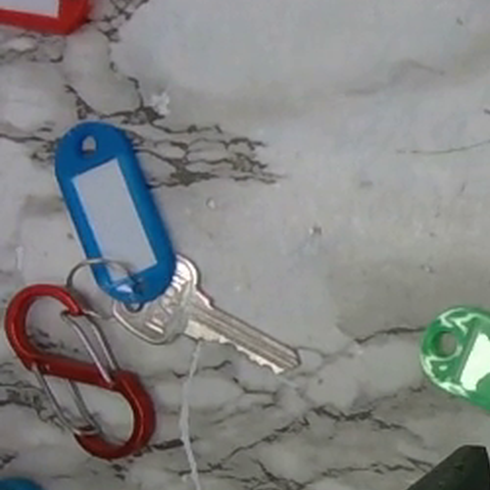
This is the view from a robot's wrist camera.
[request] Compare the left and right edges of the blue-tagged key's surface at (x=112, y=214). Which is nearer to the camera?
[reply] right
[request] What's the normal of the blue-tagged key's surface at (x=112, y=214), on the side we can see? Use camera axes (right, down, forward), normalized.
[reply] x=-0.54, y=-0.08, z=-0.84
